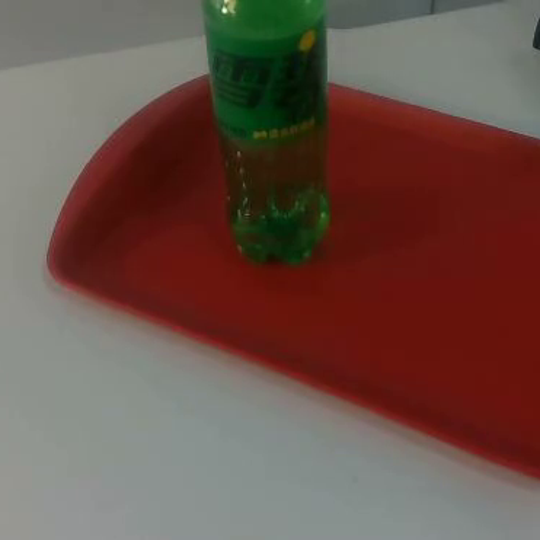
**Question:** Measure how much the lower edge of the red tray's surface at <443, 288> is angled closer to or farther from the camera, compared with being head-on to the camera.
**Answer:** Closer by 44 degrees

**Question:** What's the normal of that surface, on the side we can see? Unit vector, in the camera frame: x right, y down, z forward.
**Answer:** [-0.05, -0.71, -0.70]

